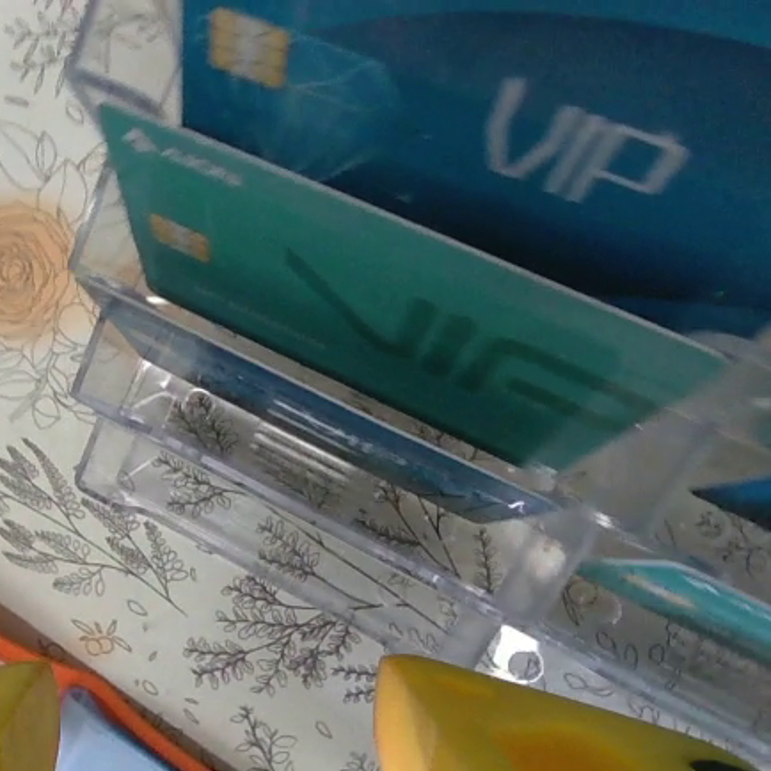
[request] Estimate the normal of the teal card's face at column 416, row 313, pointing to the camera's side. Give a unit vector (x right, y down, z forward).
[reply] x=-0.40, y=0.82, z=-0.41
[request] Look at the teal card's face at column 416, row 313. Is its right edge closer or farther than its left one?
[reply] closer
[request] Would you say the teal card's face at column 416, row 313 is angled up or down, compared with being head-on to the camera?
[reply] down
